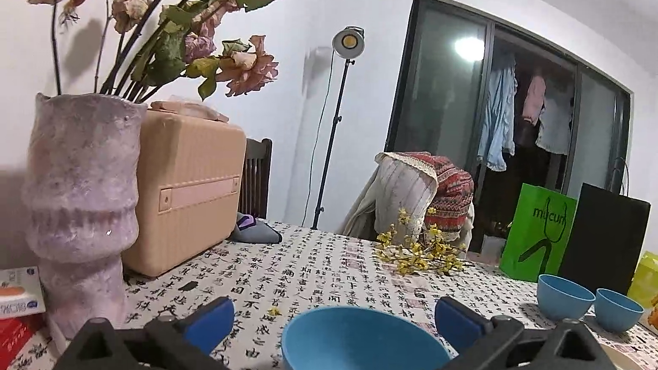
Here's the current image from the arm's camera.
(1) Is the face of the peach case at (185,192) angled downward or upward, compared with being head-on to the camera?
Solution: Downward.
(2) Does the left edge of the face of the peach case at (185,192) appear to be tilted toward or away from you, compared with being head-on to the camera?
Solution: Toward me.
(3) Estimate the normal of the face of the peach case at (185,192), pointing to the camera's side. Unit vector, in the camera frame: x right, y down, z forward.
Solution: (0.97, 0.20, -0.13)
